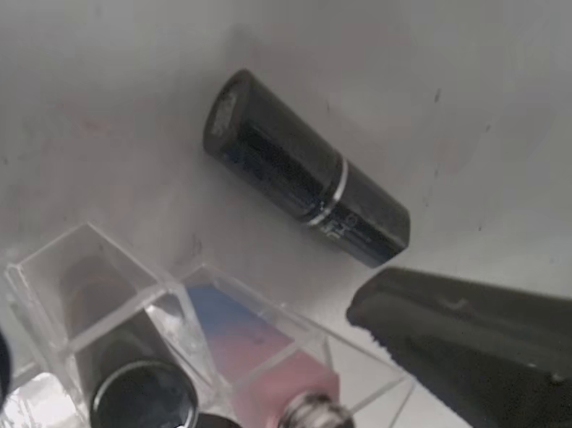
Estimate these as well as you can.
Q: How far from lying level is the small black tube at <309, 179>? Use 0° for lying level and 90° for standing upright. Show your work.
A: Ends: right <402, 252>; left <213, 103>
Axis, left to right (right, down, forward): x=0.74, y=0.49, z=0.47
Up: x=0.55, y=0.18, z=-0.81
Result: 7°.
